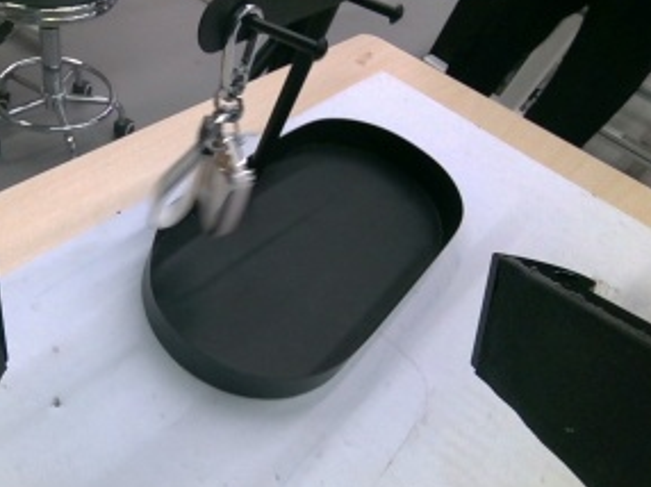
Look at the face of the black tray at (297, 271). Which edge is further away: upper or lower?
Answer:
Upper
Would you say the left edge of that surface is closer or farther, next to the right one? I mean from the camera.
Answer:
Closer
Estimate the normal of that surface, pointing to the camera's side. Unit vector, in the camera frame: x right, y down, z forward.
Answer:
(0.37, -0.63, -0.68)
